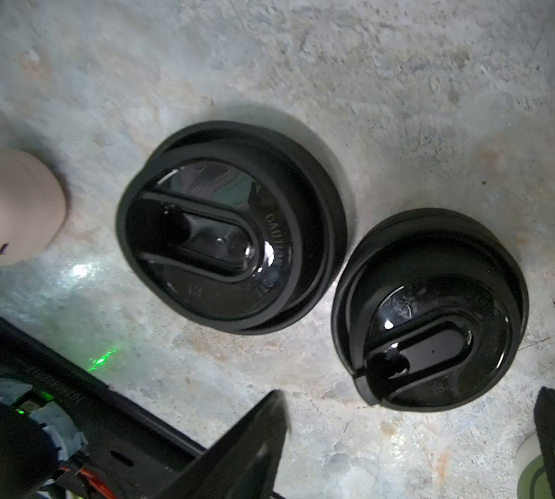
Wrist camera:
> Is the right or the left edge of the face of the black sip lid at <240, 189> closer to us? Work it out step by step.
Normal (right, down, forward): [-0.43, 0.26, -0.87]
Result: Right
